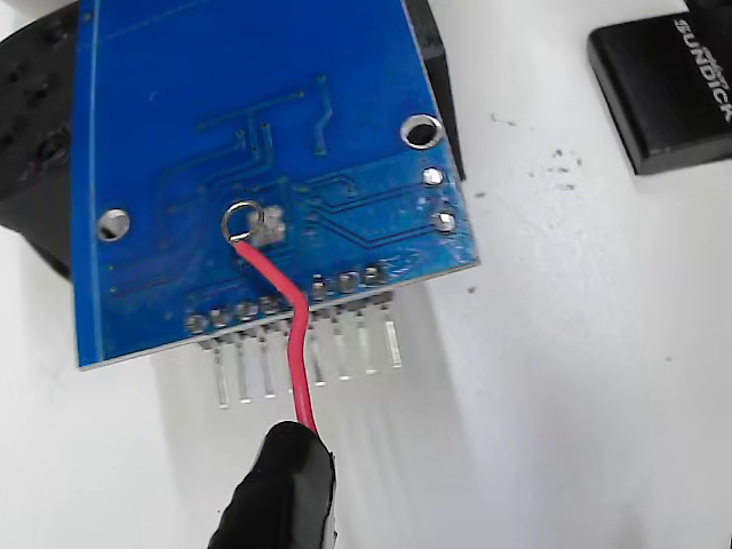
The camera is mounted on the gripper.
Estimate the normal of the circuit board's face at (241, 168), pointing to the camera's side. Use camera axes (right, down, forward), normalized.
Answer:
x=-0.18, y=-0.37, z=-0.91
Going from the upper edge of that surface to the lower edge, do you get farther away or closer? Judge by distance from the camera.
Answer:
Closer
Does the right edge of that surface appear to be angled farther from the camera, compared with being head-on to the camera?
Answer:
No
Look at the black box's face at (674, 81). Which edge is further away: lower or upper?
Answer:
Upper
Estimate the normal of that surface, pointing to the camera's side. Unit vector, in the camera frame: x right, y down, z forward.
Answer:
x=-0.21, y=-0.37, z=-0.91
